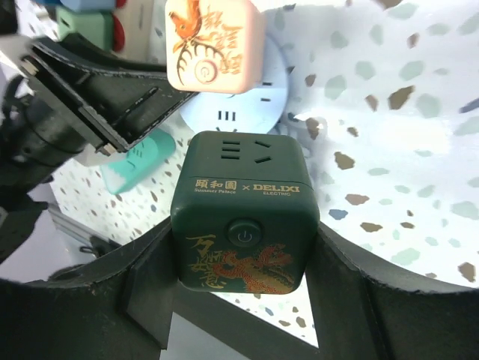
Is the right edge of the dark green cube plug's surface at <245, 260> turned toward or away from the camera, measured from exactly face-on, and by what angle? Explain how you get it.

Normal (right, down, forward): (-0.06, 0.50, -0.87)
Result: 4° toward the camera

